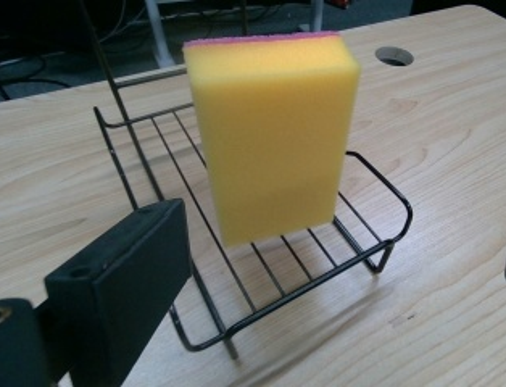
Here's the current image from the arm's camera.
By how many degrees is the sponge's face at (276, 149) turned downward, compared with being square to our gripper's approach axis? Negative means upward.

30

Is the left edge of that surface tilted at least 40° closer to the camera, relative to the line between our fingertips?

Nope

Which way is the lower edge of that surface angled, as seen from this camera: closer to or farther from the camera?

Farther

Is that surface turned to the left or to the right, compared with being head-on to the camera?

Right

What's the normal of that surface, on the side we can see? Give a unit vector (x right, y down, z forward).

[0.17, 0.70, -0.69]

